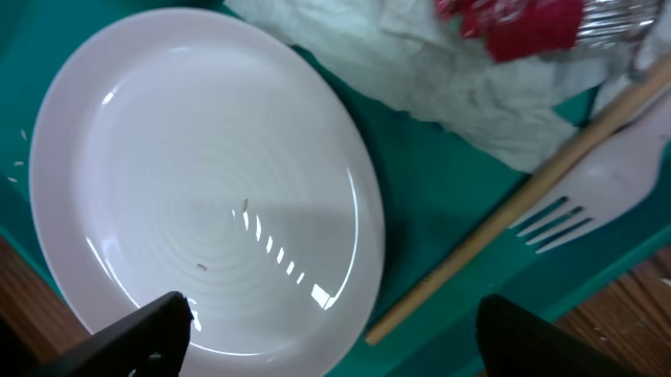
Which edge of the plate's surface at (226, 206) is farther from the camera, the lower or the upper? Lower
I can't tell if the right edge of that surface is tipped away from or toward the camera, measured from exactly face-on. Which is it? Toward
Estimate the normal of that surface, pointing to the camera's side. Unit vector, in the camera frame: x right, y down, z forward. x=-0.24, y=0.18, z=-0.95
